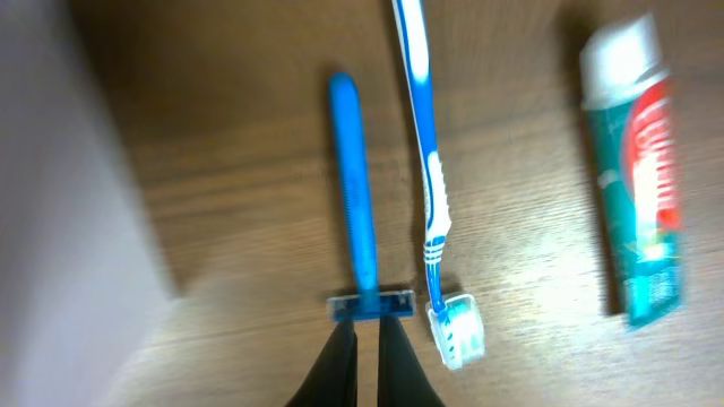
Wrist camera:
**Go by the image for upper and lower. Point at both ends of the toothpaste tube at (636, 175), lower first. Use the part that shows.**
(658, 330) and (613, 24)

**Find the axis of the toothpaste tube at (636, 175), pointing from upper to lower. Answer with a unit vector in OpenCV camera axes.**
[0.38, 0.86, 0.34]

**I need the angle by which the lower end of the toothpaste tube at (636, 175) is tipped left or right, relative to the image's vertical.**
right by 8°

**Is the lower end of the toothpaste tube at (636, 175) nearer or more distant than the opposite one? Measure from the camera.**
more distant

